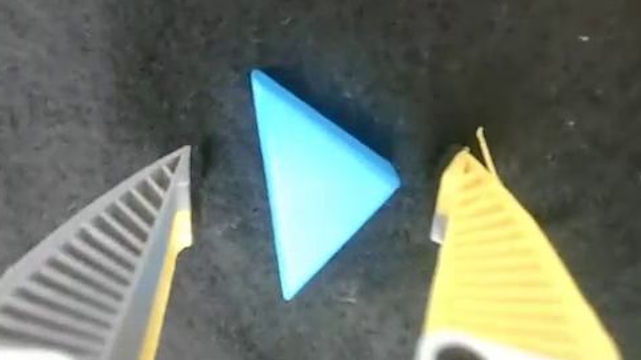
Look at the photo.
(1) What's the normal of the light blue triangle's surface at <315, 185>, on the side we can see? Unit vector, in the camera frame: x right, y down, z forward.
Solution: x=0.07, y=0.41, z=-0.91
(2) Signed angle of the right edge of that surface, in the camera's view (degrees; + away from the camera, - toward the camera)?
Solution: 4
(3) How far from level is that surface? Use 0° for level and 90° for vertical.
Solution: 8°.
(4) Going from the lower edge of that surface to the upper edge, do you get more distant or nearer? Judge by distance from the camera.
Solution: Nearer.
